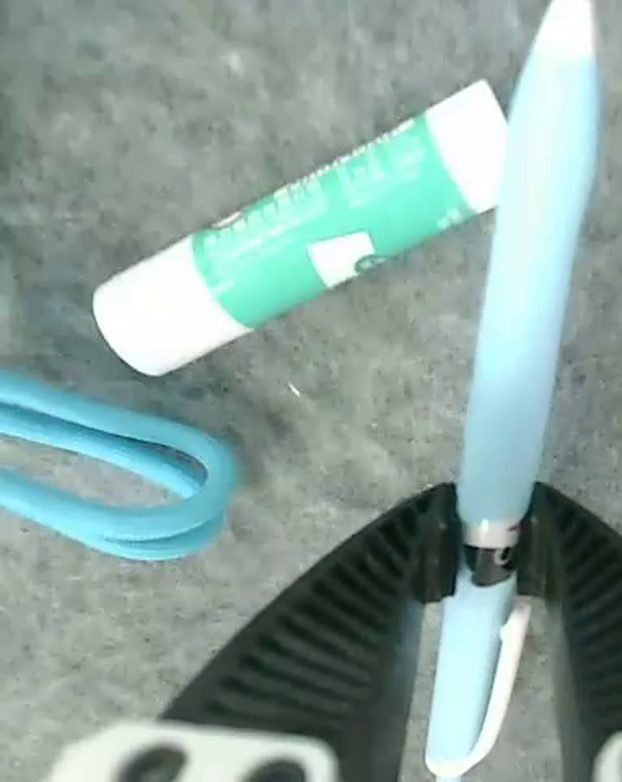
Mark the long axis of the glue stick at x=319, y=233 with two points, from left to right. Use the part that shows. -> x=107, y=343 and x=512, y=133
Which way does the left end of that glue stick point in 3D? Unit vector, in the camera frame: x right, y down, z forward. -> x=-0.82, y=0.43, z=0.37
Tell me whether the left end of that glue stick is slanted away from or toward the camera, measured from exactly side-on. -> Away from the camera
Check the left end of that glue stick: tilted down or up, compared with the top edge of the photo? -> Down
